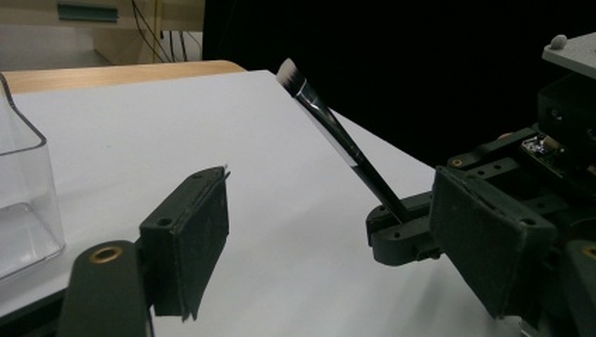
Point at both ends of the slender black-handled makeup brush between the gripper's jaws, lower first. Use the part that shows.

(406, 220) and (279, 65)

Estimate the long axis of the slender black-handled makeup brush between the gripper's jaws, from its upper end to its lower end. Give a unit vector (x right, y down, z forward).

(0.59, 0.57, 0.56)

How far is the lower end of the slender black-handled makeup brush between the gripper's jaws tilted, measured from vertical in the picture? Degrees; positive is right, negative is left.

39

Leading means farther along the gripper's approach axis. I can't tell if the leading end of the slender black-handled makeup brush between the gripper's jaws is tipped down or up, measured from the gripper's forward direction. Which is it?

down

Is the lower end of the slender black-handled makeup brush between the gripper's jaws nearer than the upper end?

no

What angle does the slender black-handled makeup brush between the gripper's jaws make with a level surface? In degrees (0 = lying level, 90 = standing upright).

36°

